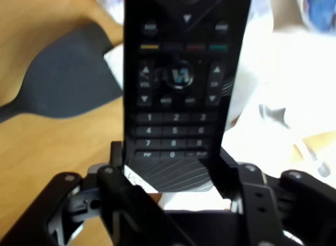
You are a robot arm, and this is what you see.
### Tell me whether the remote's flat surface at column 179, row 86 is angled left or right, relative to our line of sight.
Right.

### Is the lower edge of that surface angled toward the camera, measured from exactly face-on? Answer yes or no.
No.

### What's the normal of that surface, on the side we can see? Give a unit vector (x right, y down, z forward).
(0.20, 0.40, -0.90)

